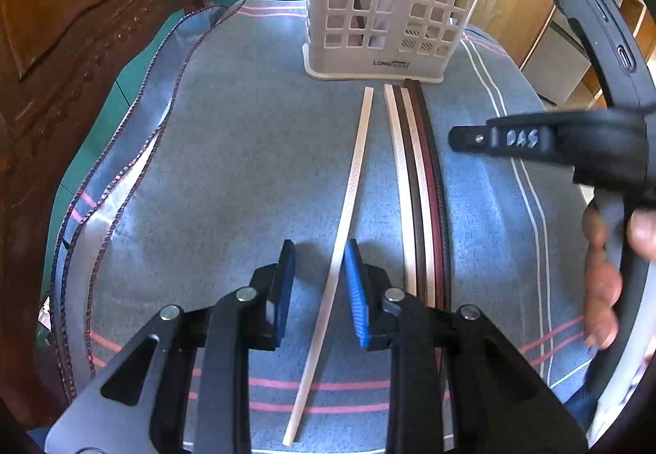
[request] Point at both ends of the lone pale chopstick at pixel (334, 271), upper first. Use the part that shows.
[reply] (369, 87) and (286, 446)
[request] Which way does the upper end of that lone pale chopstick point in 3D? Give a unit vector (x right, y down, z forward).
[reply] x=0.22, y=-0.91, z=0.35
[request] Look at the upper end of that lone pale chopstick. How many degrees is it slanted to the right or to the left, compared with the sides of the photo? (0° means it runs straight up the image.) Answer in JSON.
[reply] {"direction": "right", "degrees": 13}
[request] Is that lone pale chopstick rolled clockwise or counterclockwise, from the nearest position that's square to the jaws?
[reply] CW.
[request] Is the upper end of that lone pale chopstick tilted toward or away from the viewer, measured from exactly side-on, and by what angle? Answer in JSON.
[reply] {"direction": "away", "degrees": 21}
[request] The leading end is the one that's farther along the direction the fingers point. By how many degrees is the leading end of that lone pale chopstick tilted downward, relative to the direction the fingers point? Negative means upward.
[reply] -45
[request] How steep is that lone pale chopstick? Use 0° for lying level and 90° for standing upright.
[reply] 0 deg.
